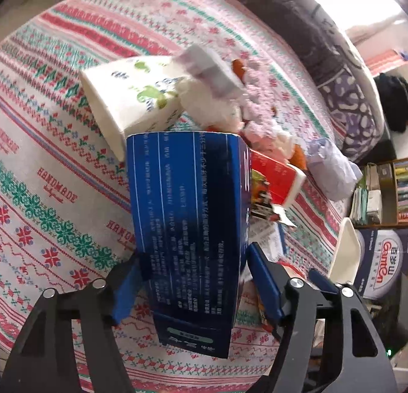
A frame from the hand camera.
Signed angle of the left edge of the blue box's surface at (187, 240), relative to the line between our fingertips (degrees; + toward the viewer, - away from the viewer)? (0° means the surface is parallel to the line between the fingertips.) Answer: -14
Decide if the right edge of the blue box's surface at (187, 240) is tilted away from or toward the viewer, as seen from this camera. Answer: Toward.
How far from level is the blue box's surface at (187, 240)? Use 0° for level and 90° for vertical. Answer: 42°.
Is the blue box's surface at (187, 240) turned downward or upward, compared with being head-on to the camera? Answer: Down.
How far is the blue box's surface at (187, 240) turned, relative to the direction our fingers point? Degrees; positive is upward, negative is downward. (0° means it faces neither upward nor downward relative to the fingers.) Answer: 4
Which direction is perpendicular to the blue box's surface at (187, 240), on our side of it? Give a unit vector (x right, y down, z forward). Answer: (-0.21, 0.17, -0.96)
